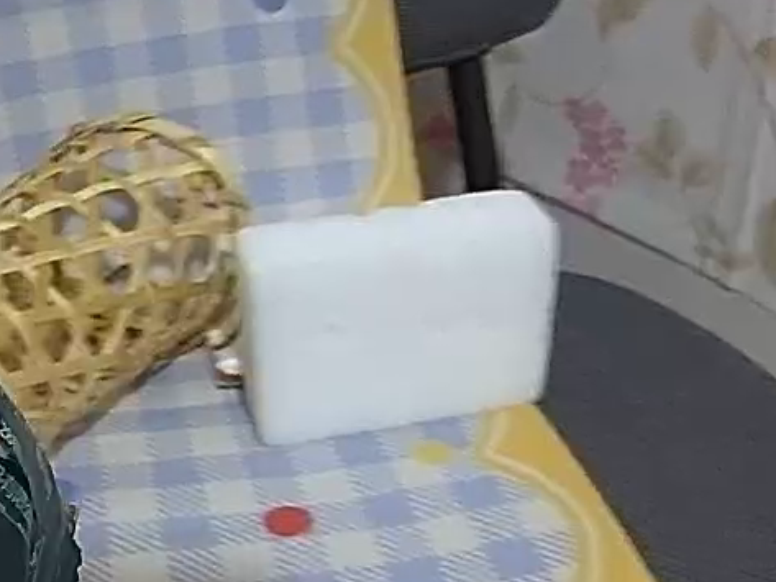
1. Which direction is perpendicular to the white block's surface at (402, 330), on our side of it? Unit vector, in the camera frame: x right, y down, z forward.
x=0.31, y=0.43, z=-0.85
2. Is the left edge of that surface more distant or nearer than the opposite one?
nearer
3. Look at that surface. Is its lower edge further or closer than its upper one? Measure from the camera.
further
